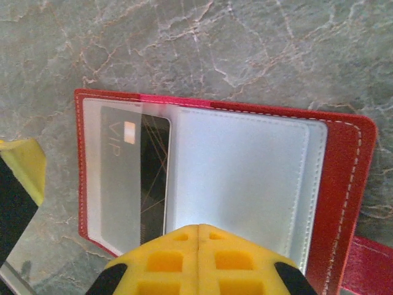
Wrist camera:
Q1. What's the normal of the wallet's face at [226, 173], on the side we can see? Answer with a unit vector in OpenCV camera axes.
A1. x=-0.55, y=0.15, z=-0.82

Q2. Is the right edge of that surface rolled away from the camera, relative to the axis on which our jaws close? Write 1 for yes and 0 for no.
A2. 0

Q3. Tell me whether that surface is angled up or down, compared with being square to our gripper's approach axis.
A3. Up.

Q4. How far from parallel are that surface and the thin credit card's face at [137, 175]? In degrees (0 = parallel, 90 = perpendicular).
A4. 2 deg.

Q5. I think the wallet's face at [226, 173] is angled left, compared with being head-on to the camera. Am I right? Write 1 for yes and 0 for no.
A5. 1

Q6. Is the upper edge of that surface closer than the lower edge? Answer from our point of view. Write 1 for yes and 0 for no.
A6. 1

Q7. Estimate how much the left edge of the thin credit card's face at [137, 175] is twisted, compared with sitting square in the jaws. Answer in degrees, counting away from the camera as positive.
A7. 35

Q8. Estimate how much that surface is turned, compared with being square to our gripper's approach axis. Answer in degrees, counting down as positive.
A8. -15

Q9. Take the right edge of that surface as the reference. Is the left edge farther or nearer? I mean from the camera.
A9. Farther.

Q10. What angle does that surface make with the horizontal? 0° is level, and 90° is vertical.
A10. 2 deg.

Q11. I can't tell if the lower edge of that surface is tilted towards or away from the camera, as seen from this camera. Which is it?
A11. Away.

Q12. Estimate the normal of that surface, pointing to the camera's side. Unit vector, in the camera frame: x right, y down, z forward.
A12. x=-0.58, y=0.16, z=-0.80

